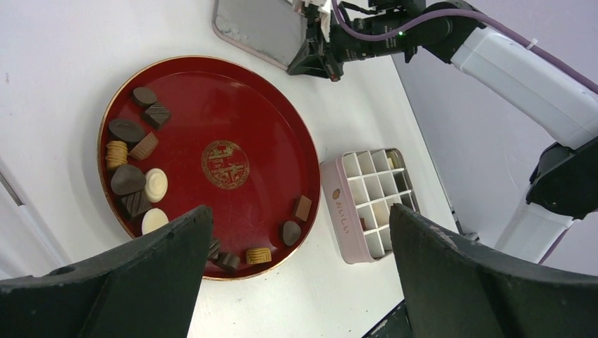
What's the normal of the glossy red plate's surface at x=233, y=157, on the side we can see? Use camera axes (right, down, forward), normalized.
x=0.59, y=-0.29, z=-0.75
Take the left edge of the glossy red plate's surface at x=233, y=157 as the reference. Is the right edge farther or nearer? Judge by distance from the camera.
Farther.
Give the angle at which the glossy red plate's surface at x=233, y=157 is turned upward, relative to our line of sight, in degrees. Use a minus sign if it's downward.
20
